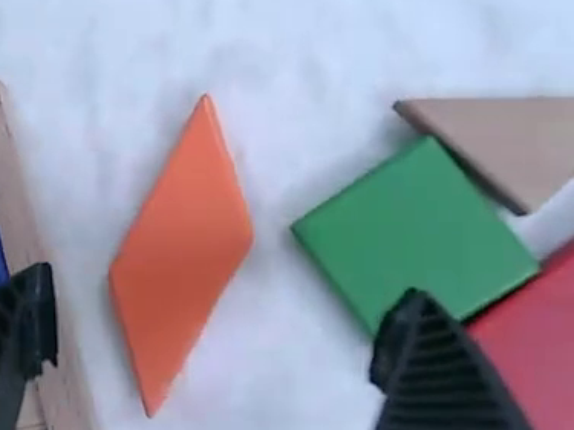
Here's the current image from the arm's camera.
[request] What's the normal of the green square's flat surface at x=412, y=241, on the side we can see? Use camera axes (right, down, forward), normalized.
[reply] (-0.04, 0.00, -1.00)
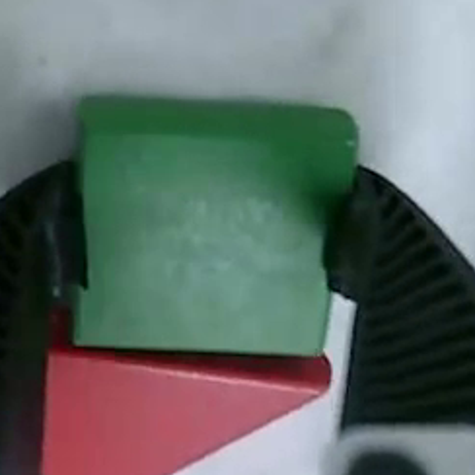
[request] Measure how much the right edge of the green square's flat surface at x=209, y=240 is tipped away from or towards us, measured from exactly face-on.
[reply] away by 2°
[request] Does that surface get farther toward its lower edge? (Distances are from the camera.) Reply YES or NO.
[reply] YES
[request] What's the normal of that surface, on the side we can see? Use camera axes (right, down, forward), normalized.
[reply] (0.05, 0.56, -0.83)
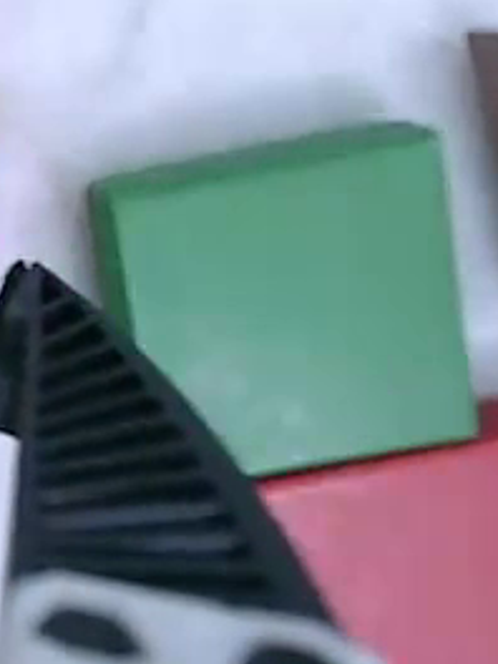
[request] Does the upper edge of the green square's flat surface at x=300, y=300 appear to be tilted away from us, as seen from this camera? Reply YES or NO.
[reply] NO
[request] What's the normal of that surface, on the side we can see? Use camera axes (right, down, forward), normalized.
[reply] (0.33, 0.33, -0.88)
